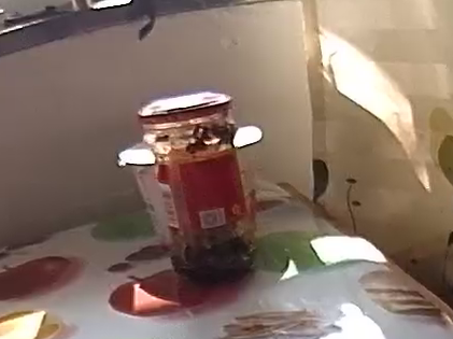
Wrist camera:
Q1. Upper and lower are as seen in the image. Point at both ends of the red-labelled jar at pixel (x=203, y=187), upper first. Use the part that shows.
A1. (x=186, y=94) and (x=219, y=281)

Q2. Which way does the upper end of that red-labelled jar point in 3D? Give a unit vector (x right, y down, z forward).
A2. [-0.14, -0.96, -0.23]

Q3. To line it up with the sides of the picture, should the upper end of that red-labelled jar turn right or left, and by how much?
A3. Turn it 10° right

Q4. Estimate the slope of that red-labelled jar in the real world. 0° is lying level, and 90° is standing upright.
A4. 89°

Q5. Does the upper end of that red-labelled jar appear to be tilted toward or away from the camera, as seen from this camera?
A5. Toward the camera

